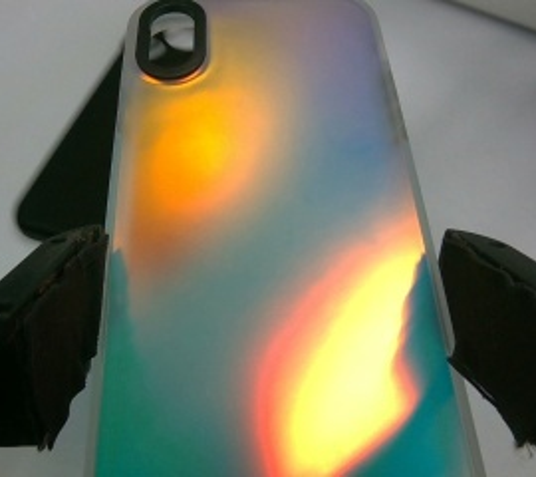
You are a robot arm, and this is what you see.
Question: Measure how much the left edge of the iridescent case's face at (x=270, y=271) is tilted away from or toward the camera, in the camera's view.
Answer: Toward the camera by 4 degrees

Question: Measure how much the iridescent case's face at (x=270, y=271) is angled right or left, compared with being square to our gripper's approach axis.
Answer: Left by 1 degree

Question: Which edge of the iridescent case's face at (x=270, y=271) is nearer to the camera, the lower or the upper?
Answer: The lower edge

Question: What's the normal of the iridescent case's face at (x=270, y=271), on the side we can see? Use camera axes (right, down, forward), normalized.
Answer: (0.06, -0.35, -0.93)

